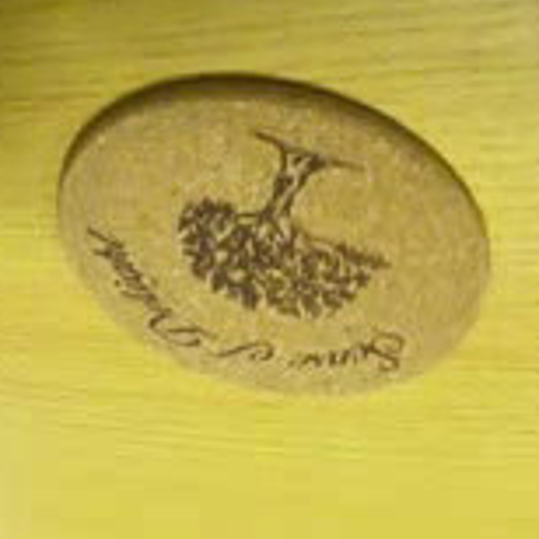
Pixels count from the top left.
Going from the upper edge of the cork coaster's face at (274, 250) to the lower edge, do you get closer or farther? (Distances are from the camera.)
Farther
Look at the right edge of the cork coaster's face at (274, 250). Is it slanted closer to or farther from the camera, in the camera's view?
Closer to the camera
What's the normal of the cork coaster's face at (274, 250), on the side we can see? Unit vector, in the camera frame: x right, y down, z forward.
x=-0.25, y=0.67, z=-0.70
